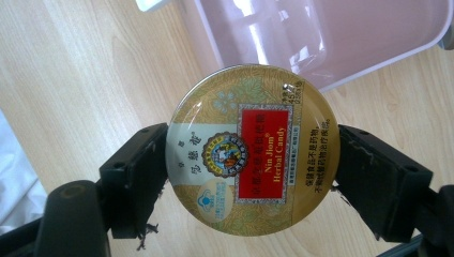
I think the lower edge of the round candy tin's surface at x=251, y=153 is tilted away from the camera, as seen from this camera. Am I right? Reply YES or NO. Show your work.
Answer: Normal (right, down, forward): x=0.05, y=0.19, z=-0.98
Result: YES
